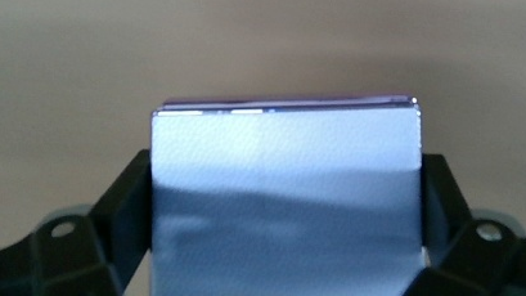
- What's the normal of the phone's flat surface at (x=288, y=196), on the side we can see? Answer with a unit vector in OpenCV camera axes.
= (-0.07, 0.26, -0.96)
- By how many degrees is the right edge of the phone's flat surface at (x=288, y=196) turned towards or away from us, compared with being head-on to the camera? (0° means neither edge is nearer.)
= 1 degree towards
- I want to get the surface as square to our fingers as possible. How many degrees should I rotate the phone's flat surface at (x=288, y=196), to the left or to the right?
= turn it 3 degrees left
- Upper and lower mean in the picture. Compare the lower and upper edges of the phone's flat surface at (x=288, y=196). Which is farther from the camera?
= lower
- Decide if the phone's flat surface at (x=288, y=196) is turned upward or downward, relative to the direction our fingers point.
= up
